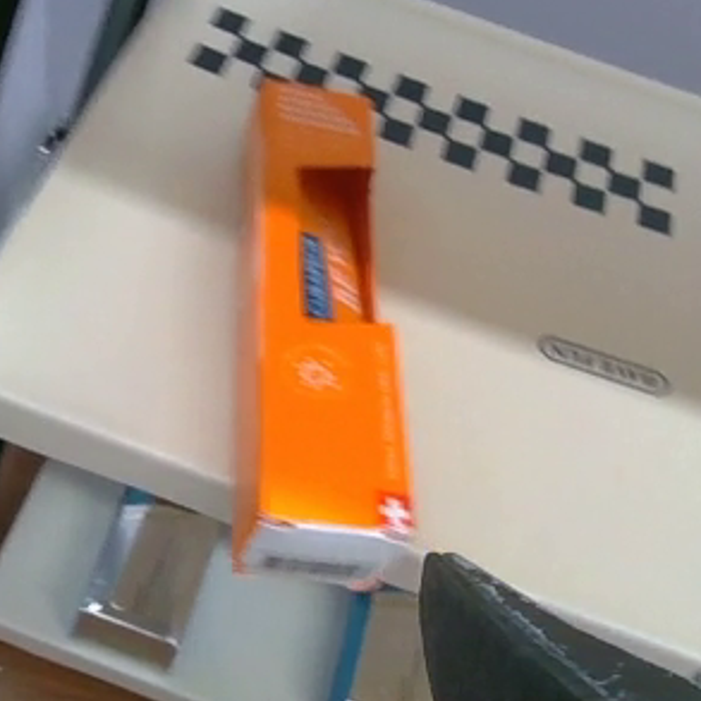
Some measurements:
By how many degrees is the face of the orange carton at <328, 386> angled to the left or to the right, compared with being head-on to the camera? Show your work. Normal (right, down, forward): x=0.27, y=-0.58, z=-0.77
Result: 18° to the right
